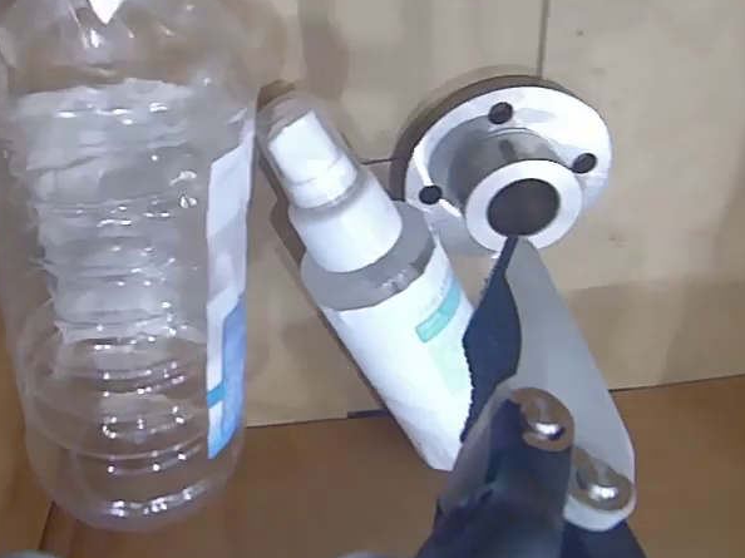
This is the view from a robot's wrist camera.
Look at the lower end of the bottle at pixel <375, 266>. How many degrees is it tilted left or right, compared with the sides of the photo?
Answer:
28° right.
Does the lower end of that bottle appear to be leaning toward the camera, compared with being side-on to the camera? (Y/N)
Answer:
N
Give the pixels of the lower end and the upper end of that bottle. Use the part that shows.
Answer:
<476, 458> and <283, 96>
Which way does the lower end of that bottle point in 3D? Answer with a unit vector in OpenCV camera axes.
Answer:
(0.41, 0.79, 0.46)
